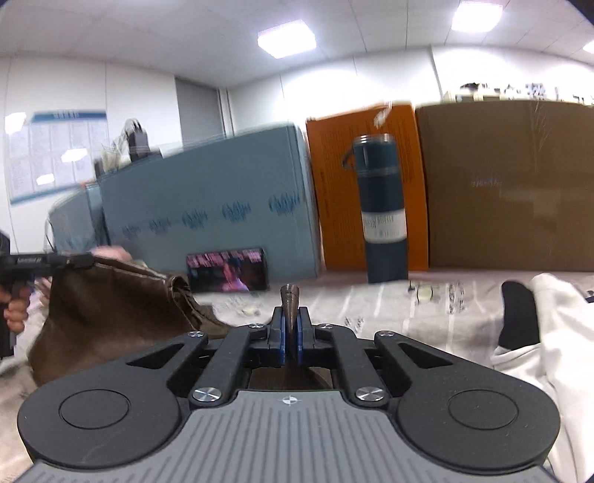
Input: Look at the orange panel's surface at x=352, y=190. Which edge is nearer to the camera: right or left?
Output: Right
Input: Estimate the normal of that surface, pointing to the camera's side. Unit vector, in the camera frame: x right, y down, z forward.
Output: [-0.53, 0.27, -0.80]
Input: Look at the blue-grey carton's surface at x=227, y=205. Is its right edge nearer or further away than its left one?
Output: Nearer
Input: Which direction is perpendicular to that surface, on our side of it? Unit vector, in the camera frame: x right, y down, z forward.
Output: [-0.17, 0.24, -0.96]
